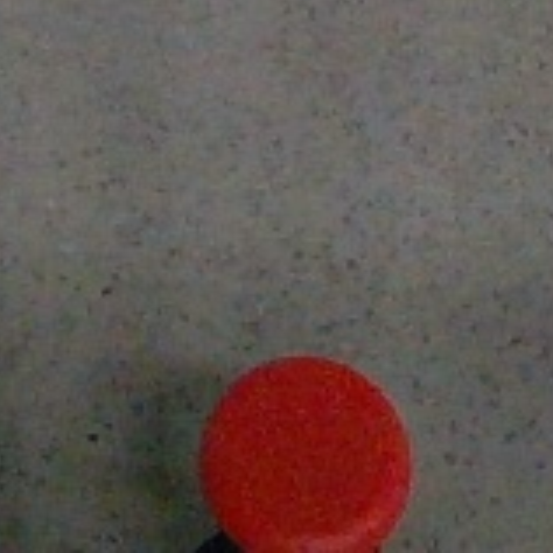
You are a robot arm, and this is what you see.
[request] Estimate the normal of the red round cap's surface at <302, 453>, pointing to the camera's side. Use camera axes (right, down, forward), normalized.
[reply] (0.05, -0.61, -0.79)
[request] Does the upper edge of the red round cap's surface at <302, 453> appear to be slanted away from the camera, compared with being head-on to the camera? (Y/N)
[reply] Y
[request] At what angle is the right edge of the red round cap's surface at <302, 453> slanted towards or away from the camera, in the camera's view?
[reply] 4° away.
